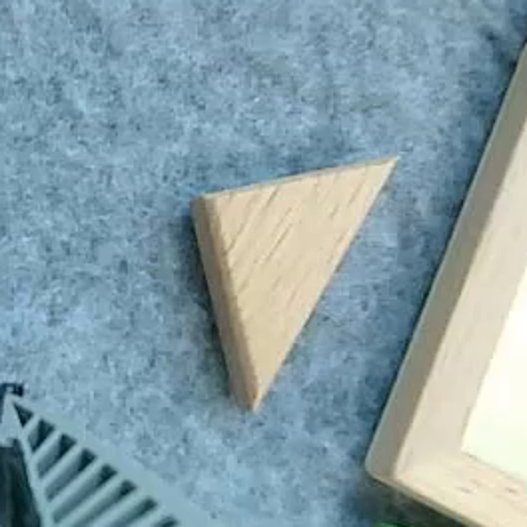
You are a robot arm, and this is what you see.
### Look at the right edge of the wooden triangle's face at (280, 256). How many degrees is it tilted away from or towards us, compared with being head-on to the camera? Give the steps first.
Normal (right, down, forward): [0.43, -0.10, -0.90]
Result: 27° away from us

